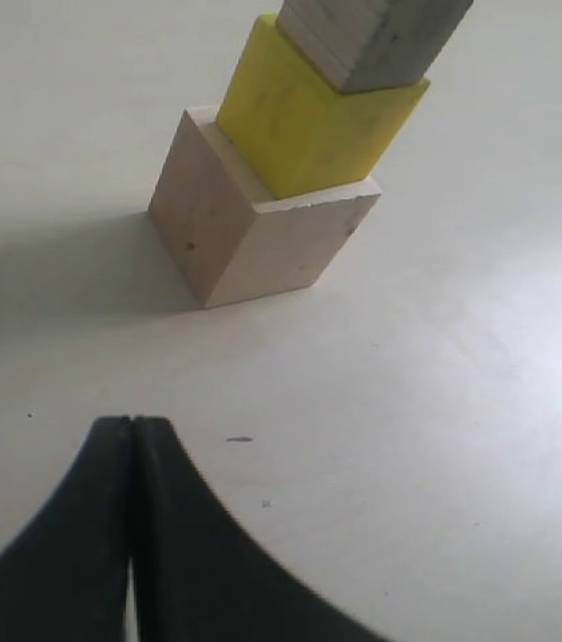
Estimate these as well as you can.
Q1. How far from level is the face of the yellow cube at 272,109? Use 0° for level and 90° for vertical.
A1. 90 degrees

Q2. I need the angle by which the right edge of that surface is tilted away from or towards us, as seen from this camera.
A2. 48 degrees towards us

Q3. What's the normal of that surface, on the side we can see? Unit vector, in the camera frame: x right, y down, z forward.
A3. (-0.73, 0.27, -0.62)

